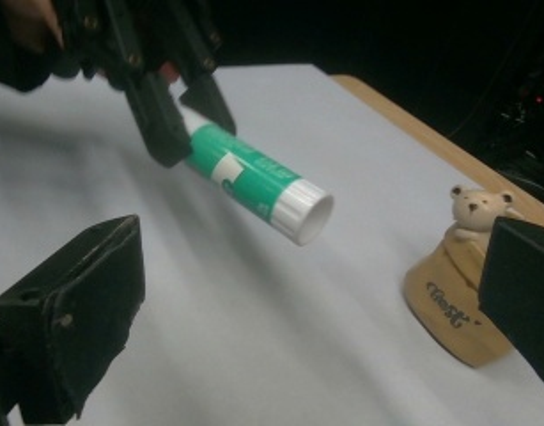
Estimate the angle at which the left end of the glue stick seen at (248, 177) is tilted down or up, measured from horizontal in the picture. Up by 36°
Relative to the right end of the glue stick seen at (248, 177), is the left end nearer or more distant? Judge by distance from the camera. More distant
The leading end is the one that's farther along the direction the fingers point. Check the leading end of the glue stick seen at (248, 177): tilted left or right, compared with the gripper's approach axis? Left
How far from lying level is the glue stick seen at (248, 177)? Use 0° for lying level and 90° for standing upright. 1°
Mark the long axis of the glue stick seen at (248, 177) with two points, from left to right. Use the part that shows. (172, 121) and (321, 229)
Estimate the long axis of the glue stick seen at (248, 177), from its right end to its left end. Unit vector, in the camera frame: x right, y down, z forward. [-0.71, -0.54, 0.45]
